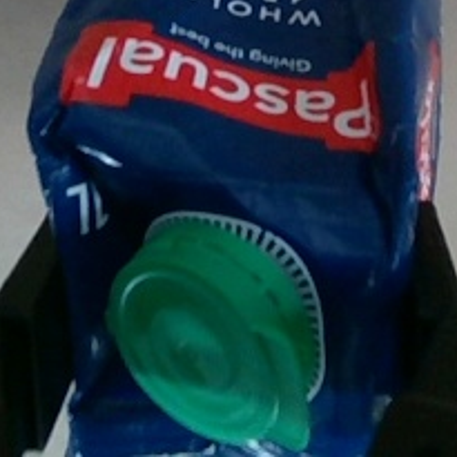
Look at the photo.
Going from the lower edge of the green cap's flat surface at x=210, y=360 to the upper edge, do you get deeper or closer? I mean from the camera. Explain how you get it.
Normal (right, down, forward): x=-0.28, y=0.61, z=-0.74
Result: Closer.
